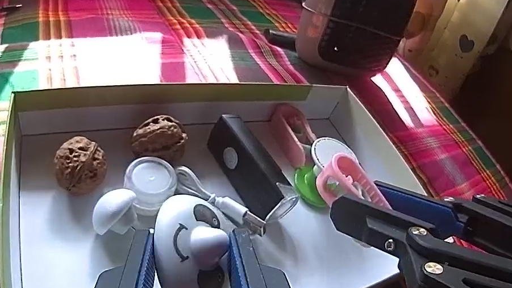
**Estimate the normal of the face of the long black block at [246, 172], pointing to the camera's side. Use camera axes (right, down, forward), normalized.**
[-0.69, 0.09, -0.72]

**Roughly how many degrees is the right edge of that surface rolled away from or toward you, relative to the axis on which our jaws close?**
55 degrees toward

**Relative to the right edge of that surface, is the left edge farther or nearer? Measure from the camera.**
Farther

